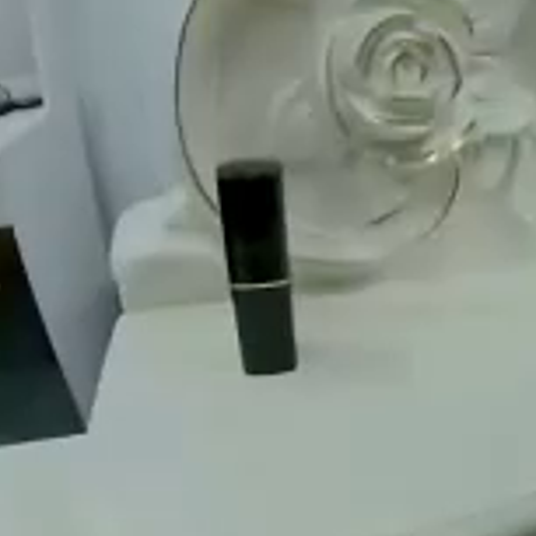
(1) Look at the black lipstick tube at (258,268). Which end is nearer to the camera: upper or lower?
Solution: upper
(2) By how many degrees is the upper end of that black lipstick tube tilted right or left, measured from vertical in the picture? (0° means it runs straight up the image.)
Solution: left by 7°
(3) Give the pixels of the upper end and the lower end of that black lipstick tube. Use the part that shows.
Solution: (247,160) and (273,374)
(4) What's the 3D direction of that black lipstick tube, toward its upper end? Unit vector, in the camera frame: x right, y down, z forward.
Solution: x=-0.10, y=-0.90, z=-0.42
